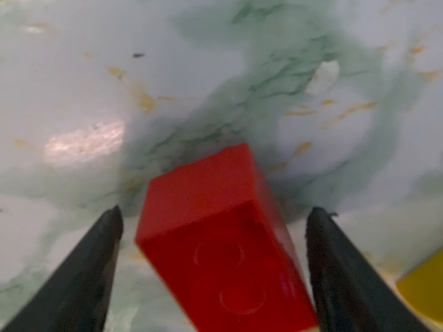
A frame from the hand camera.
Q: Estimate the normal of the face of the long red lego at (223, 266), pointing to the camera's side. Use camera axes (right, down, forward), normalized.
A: x=0.01, y=0.55, z=-0.83
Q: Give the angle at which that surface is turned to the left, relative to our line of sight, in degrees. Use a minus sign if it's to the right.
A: -1
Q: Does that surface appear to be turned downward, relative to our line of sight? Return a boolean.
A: true
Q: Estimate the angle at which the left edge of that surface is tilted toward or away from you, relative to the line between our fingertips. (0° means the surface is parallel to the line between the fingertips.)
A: 2 degrees away
